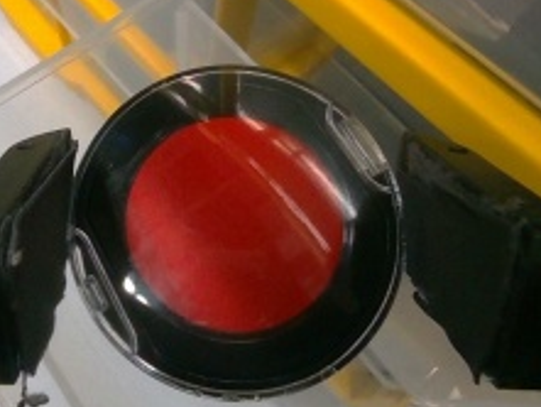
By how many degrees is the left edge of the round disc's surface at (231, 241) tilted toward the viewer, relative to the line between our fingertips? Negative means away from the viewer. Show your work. Normal (right, down, forward): [0.11, -0.25, -0.96]
Line between the fingertips: [0.99, -0.01, 0.17]
Result: -3
